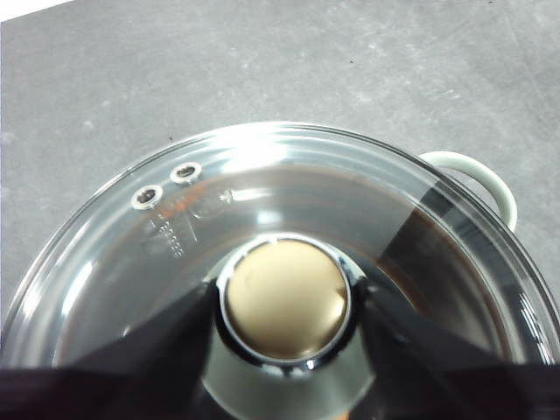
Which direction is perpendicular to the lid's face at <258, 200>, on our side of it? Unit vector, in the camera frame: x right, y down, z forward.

[-0.02, -0.30, -0.95]

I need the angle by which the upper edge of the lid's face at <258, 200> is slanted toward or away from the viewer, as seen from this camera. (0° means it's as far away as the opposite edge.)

19 degrees away

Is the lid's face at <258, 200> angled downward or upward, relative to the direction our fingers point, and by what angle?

38 degrees up

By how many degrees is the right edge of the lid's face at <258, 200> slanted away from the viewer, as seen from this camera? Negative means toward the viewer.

-5

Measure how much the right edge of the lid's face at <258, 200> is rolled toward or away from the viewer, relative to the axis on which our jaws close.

0 degrees

